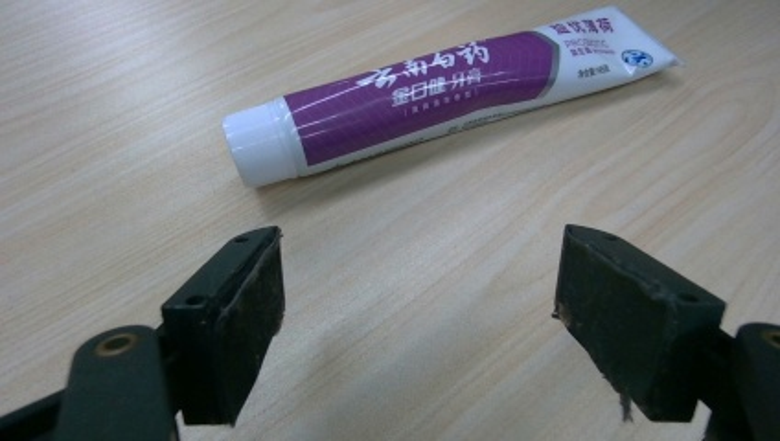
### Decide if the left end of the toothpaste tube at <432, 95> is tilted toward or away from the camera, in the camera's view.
Toward

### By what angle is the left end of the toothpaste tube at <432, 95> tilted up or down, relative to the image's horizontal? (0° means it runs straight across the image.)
18 degrees down

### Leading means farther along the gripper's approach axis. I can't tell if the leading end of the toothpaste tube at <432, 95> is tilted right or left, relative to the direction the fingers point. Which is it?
Right

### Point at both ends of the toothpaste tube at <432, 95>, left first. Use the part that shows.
<233, 159> and <673, 19>

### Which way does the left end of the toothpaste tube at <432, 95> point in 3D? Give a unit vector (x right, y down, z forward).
x=-0.90, y=0.36, z=-0.26

